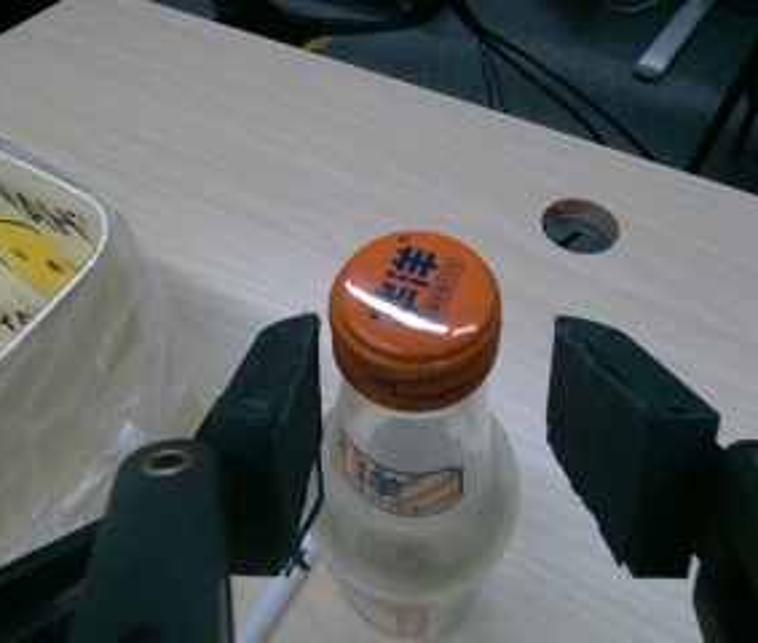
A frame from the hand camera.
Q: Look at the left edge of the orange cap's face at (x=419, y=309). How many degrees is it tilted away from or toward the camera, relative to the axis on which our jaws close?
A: 2° away from the camera.
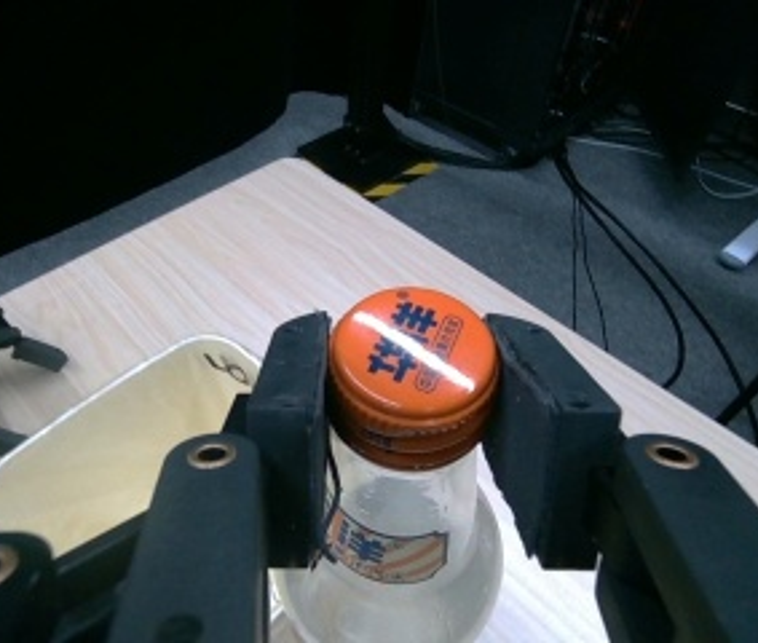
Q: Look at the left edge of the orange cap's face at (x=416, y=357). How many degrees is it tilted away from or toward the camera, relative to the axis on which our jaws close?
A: 1° toward the camera.
